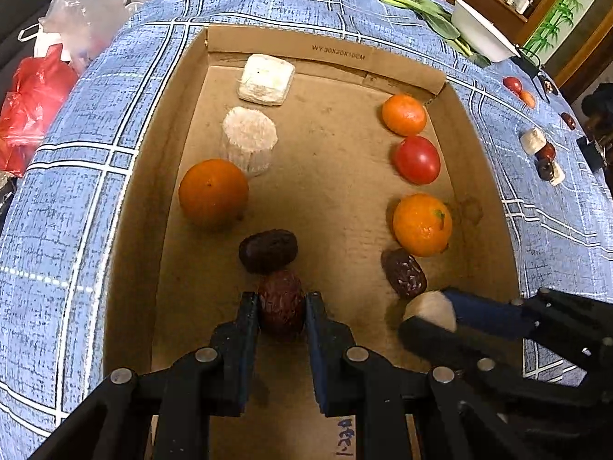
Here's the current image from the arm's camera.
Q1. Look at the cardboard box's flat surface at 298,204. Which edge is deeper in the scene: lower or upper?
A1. Upper.

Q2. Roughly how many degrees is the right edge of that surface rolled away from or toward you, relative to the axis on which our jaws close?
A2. 8° away.

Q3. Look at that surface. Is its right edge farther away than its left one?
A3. Yes.

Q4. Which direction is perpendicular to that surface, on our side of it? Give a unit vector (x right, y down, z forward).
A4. (0.23, -0.37, -0.90)

